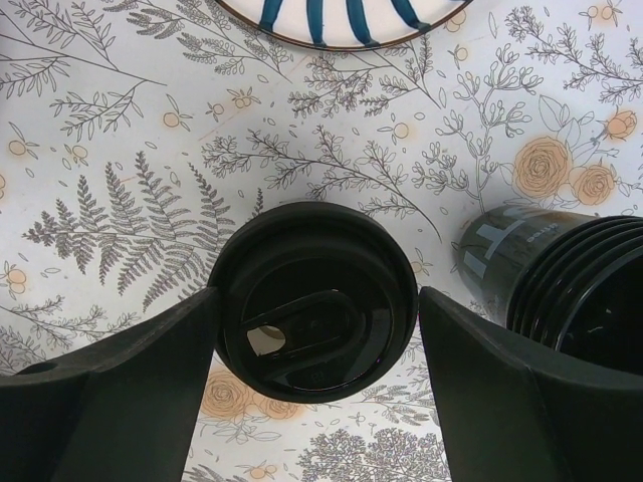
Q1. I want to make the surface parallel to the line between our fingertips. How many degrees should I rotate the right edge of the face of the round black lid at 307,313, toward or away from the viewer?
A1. Turn it toward the viewer by 7°

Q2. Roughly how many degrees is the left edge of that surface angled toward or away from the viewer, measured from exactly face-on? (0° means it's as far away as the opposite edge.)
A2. Toward the viewer by 6°

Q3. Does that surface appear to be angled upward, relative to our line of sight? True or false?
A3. False

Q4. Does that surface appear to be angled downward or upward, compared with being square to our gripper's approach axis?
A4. Upward

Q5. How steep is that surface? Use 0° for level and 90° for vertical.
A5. 6°

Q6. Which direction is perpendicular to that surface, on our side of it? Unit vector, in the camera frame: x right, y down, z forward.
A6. (0.11, 0.38, -0.92)

